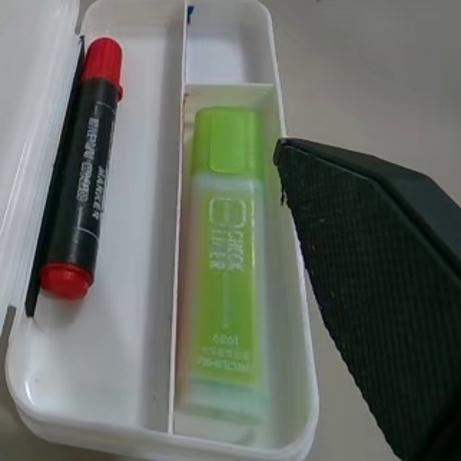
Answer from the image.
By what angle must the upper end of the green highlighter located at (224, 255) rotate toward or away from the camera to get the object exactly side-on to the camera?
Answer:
Turn it 29° toward the camera
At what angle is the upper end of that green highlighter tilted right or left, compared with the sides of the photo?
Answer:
1° right
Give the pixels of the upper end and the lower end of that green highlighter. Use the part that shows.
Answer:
(227, 108) and (220, 418)
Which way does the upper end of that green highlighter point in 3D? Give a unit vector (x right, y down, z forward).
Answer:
x=0.03, y=-0.87, z=0.49
